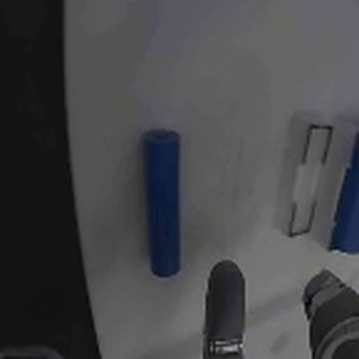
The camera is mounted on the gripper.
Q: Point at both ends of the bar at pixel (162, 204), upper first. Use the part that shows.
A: (161, 129) and (166, 276)
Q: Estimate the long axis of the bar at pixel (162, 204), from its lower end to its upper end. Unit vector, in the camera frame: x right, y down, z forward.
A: (-0.01, -0.93, -0.37)
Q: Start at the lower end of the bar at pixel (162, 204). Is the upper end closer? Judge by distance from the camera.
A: Yes
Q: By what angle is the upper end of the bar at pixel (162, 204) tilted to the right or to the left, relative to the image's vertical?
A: Left by 2 degrees
